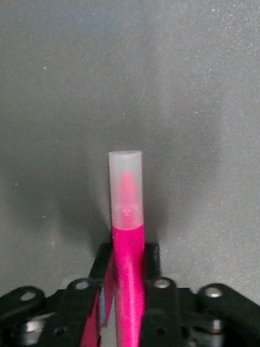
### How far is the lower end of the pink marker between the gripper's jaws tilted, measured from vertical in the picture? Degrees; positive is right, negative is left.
2

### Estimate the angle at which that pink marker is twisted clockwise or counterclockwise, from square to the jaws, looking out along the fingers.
counterclockwise by 1 deg

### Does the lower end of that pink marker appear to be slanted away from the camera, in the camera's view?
yes

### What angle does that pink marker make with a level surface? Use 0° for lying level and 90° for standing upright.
5 deg

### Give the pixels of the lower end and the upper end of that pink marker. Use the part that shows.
[132, 346] and [125, 151]

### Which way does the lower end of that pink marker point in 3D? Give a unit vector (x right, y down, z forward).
x=0.04, y=0.99, z=0.11

